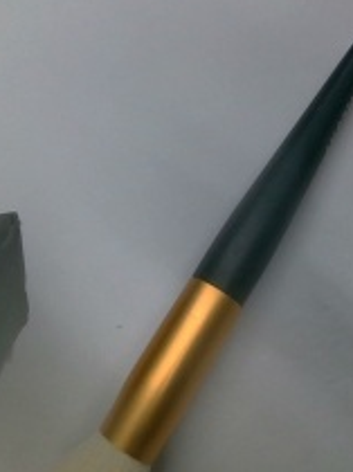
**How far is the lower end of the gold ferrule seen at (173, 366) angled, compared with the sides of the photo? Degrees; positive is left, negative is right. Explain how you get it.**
Ends: lower (124, 452); upper (216, 289)
Result: 29

